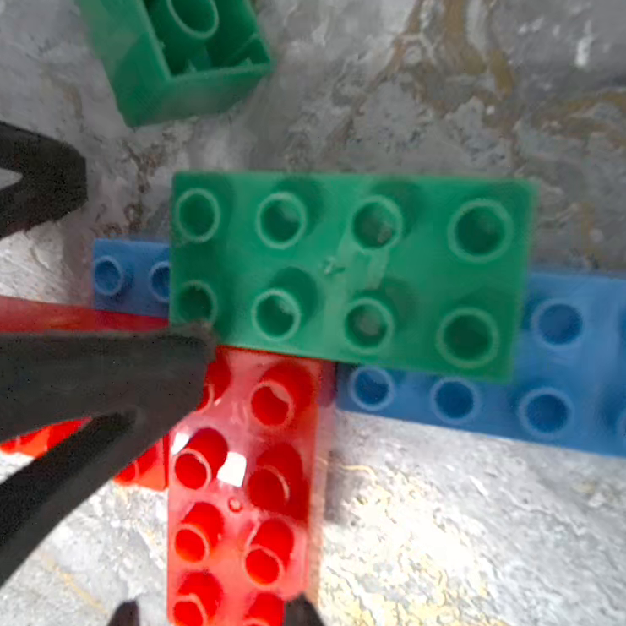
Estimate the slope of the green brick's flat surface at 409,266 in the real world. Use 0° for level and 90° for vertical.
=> 6°
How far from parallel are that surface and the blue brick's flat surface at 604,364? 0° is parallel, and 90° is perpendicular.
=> 7°
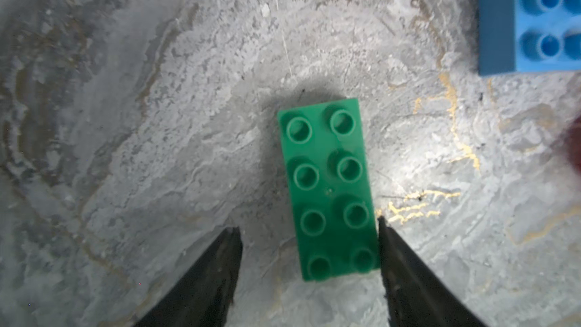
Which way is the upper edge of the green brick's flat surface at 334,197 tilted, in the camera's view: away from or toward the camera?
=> toward
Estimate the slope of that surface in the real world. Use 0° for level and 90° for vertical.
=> 2°
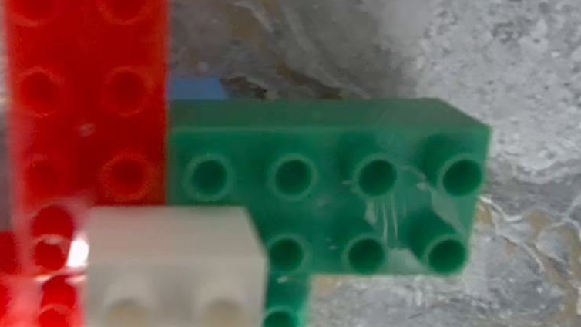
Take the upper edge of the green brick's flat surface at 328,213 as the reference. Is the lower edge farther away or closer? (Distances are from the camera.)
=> farther away
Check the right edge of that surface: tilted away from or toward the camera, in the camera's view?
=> away
